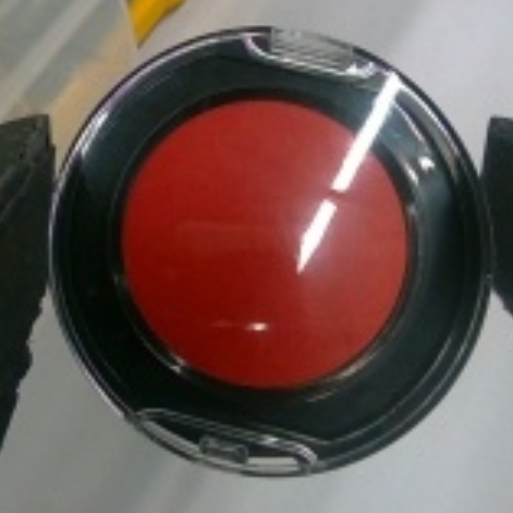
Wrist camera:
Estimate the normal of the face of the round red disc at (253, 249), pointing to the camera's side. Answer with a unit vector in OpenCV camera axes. [0.07, -0.08, -0.99]
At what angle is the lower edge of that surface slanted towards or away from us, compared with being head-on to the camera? Towards by 5 deg
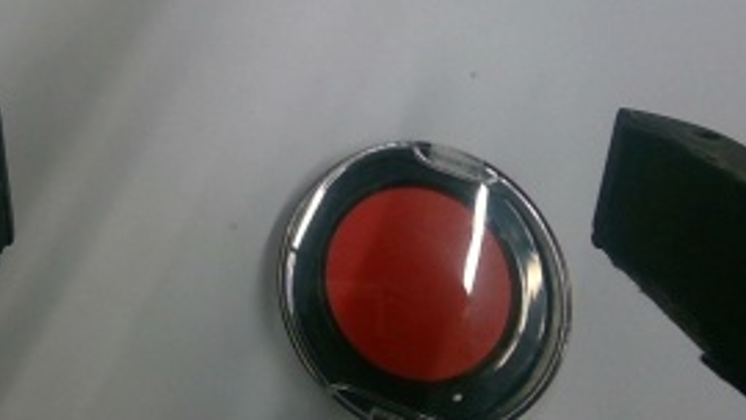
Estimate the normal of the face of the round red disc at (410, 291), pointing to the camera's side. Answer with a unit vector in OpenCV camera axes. [0.17, -0.22, -0.96]
